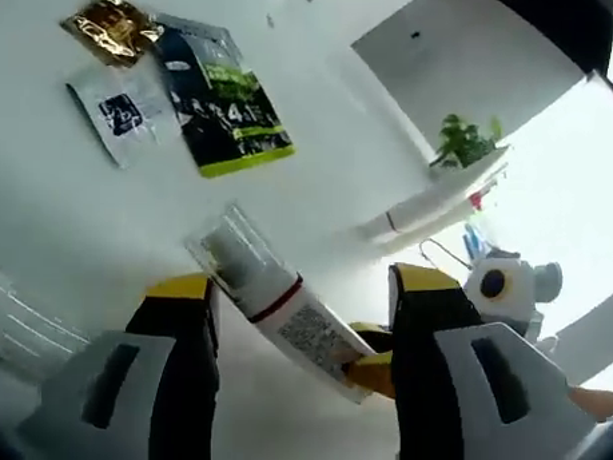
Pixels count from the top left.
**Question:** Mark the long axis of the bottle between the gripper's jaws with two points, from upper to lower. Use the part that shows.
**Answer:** (x=209, y=221) and (x=374, y=389)

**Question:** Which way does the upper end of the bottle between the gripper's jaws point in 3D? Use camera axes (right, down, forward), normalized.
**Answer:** (-0.61, -0.76, -0.21)

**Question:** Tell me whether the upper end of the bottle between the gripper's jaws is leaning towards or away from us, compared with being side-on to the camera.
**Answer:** towards

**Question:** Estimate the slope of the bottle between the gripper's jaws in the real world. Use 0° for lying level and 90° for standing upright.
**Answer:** 4°

